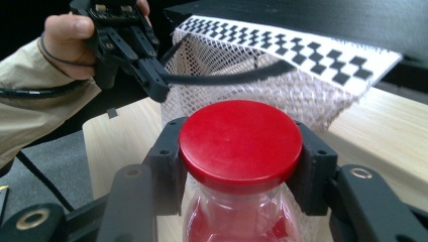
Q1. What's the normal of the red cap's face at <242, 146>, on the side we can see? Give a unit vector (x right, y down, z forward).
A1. (-0.02, -0.81, -0.59)

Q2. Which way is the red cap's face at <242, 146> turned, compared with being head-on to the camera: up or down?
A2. up

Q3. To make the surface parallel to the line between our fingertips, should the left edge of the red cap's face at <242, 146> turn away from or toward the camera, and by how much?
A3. turn it toward the camera by 2°

